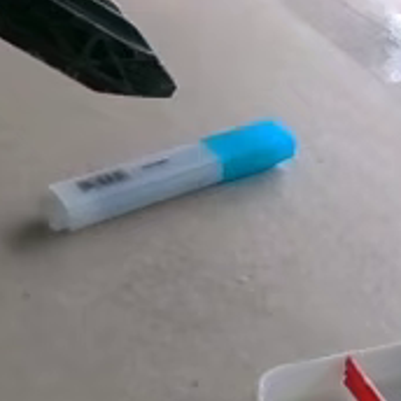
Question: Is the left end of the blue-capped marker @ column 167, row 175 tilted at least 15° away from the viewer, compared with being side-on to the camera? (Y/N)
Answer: N

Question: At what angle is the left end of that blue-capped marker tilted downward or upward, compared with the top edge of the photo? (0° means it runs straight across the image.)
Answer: Down by 18°

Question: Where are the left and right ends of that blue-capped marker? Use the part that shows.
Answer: column 44, row 214 and column 293, row 135

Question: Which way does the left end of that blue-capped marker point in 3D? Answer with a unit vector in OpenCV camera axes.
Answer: x=-0.85, y=0.28, z=-0.46

